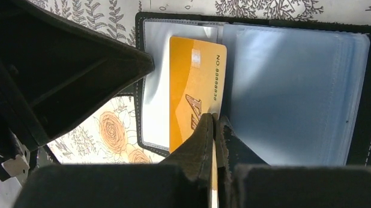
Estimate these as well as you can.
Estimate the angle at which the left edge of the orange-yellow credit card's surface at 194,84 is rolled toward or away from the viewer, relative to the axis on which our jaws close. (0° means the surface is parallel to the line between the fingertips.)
41° away
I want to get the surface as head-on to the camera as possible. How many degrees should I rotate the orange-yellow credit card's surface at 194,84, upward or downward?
Turn it 11° up
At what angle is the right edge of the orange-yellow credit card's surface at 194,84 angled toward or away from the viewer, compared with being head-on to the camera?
47° toward
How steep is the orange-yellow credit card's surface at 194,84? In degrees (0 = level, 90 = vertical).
9°
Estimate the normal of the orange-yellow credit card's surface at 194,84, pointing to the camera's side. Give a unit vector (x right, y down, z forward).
[-0.75, 0.19, -0.64]
